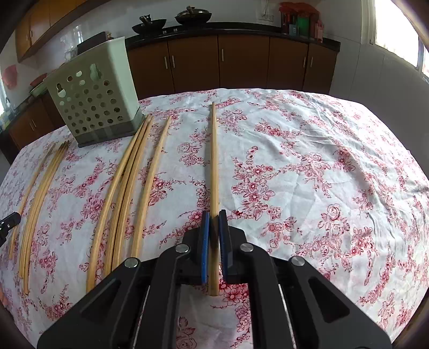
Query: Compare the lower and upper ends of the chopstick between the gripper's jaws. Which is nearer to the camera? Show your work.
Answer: Ends: lower (x=214, y=295); upper (x=213, y=102)
Axis, upper to lower (right, down, forward): x=0.00, y=0.75, z=-0.66
Result: The lower end
